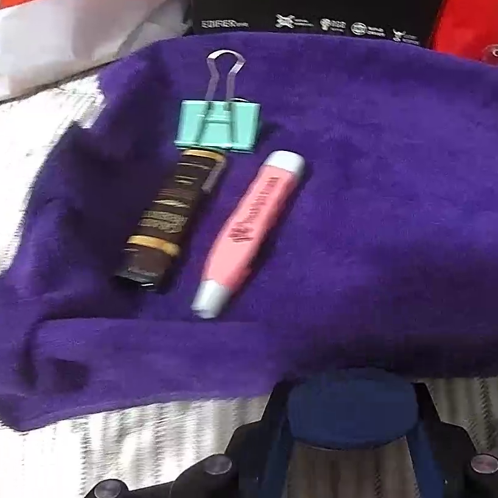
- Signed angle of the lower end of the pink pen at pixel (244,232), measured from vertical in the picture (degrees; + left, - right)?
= 29
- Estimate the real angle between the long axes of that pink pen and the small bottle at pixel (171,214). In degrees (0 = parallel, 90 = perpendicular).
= 7 degrees
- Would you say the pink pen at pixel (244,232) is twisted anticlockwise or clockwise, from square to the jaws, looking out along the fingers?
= clockwise
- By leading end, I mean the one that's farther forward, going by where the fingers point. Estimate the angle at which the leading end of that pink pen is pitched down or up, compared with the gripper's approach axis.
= up by 46 degrees
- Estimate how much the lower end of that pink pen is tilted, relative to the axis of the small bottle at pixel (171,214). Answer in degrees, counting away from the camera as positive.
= 4
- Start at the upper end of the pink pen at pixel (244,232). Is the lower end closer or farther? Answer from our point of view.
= closer
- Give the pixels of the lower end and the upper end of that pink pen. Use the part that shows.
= (201,317) and (292,151)
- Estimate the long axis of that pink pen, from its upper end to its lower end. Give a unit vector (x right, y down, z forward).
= (-0.41, 0.78, -0.48)
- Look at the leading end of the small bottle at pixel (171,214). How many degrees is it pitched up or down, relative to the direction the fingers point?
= up by 45 degrees
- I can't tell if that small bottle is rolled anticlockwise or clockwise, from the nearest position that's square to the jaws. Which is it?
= clockwise
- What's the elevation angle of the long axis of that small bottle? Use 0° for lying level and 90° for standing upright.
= 1 degree
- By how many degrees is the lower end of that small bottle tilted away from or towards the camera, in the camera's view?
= towards by 34 degrees
